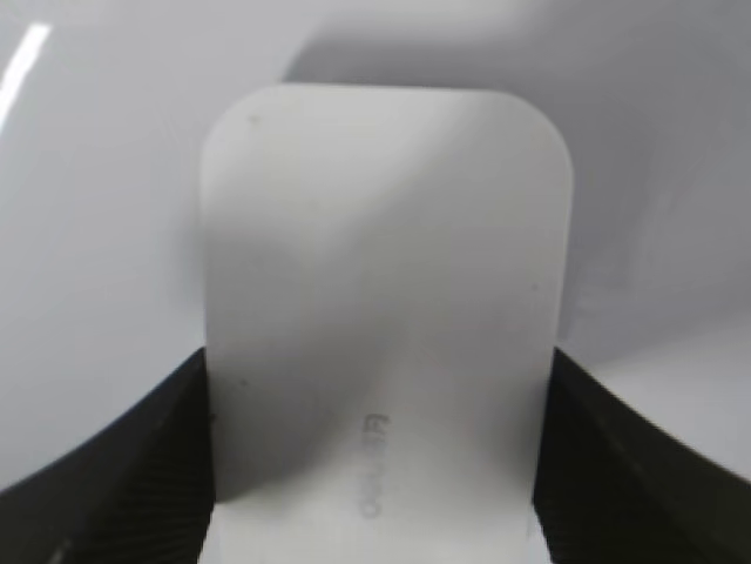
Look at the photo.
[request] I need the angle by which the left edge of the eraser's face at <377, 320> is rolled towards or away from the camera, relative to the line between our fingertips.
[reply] Away from the camera by 5 degrees.
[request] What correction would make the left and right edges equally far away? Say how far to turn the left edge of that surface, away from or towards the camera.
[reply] Turn it towards the camera by 3 degrees.
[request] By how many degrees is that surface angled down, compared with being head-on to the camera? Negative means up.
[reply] 18
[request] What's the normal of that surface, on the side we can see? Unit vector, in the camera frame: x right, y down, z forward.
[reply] x=-0.06, y=0.25, z=-0.97
